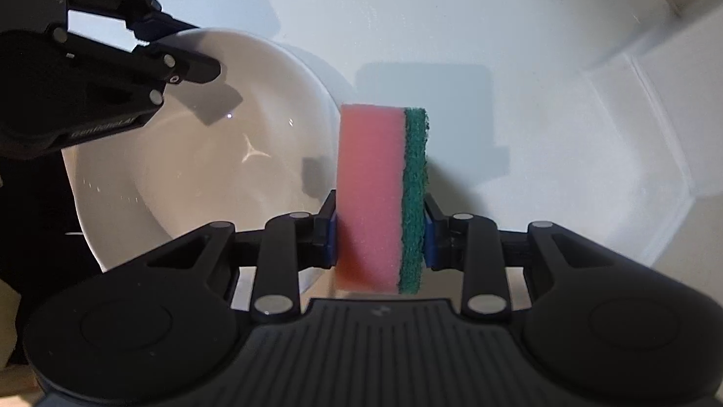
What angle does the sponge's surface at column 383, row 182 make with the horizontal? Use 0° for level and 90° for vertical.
13 degrees

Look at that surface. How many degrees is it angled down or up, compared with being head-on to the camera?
1 degree down

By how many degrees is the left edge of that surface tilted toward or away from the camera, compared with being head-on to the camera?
1 degree away

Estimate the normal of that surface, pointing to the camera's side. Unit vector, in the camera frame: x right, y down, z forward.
[-0.07, 0.07, -0.99]

